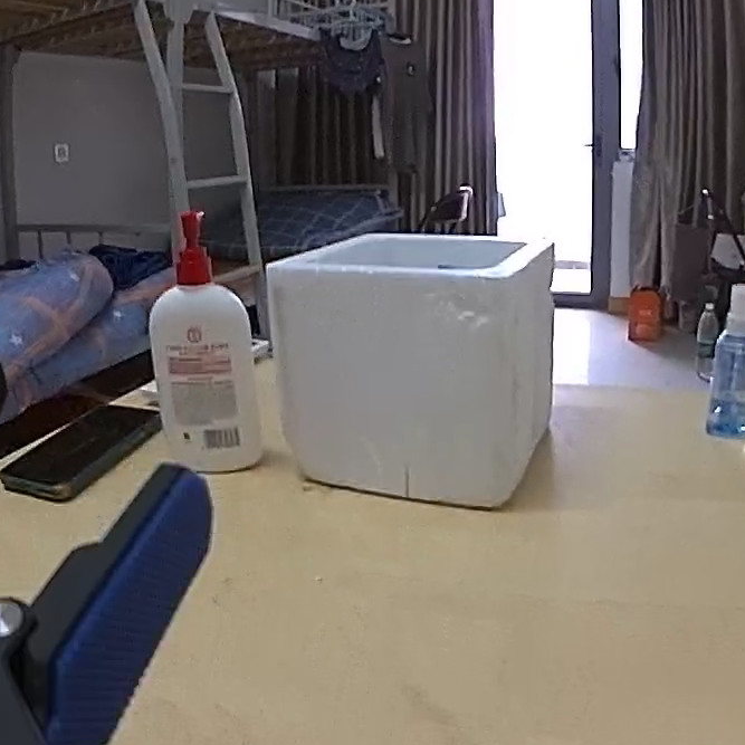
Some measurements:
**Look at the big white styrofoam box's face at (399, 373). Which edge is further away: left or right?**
the left edge

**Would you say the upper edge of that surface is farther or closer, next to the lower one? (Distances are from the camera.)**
closer

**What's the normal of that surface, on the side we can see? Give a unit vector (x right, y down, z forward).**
(-0.40, 0.31, -0.86)

